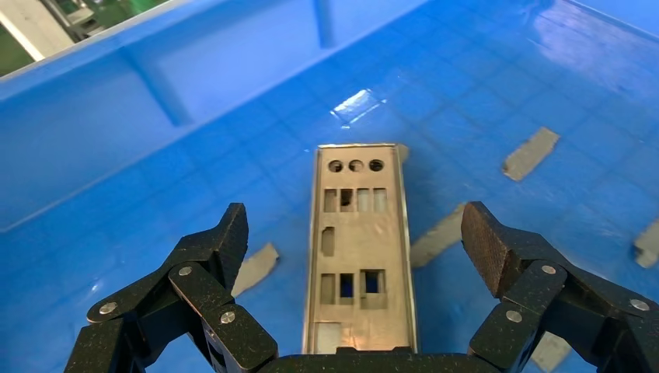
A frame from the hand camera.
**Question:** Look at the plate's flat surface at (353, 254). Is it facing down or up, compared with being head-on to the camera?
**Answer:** Up

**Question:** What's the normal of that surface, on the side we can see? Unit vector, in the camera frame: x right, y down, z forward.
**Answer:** x=-0.08, y=-0.53, z=-0.84

